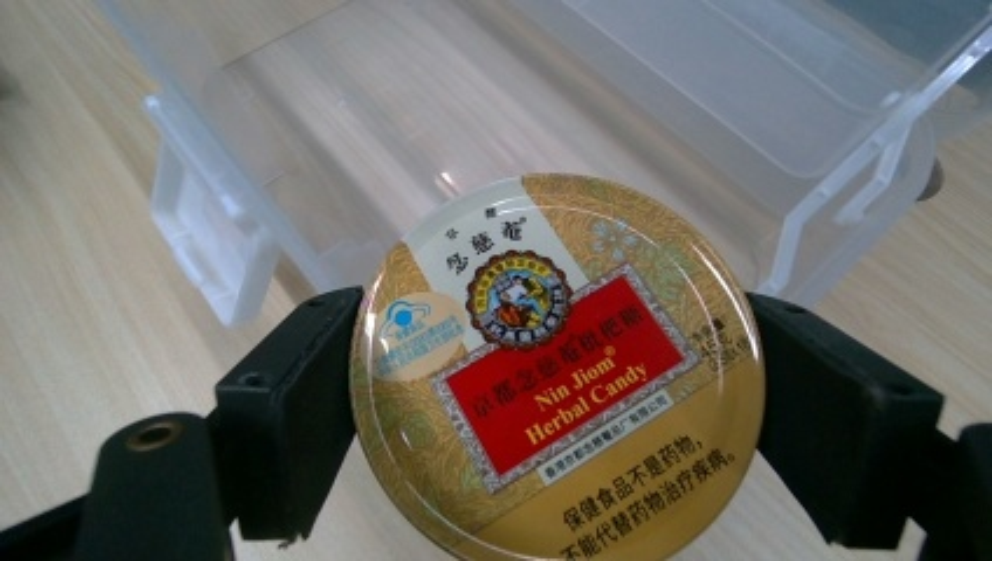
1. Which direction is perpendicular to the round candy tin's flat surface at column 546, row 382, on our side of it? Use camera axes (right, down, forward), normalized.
[-0.04, -0.32, -0.95]
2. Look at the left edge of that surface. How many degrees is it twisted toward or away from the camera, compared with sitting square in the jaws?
3° away from the camera
